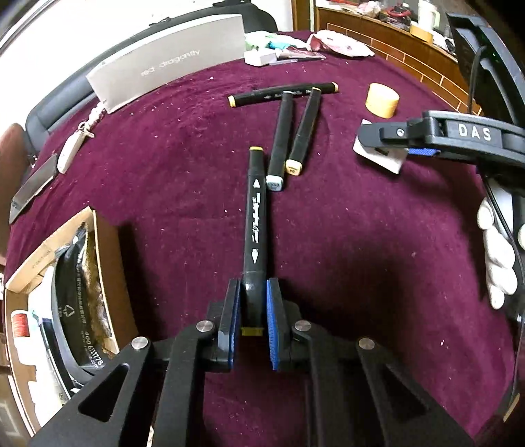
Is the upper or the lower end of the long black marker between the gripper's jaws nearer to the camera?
the lower end
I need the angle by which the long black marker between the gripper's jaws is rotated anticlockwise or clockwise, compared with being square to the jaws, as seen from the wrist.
2° clockwise
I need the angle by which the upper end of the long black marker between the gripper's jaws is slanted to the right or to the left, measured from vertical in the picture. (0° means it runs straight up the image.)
1° to the right
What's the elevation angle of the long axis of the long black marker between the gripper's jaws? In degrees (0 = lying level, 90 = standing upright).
0°
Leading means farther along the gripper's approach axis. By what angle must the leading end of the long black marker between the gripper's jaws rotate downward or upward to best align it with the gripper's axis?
turn it 50° downward
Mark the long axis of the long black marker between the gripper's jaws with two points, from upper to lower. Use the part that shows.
column 257, row 146 and column 253, row 335
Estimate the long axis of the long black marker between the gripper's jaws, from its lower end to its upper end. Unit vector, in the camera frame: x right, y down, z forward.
(0.00, -0.89, 0.46)
